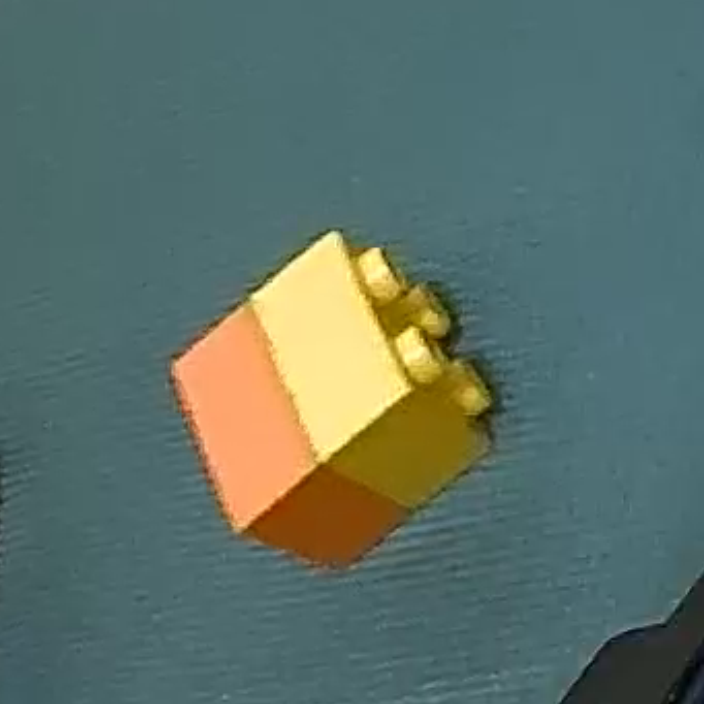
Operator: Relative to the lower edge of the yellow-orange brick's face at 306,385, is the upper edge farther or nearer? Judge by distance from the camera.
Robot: Farther
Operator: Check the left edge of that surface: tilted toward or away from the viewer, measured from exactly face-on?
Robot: Away from the viewer
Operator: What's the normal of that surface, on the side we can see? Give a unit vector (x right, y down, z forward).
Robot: x=-0.48, y=-0.25, z=-0.84
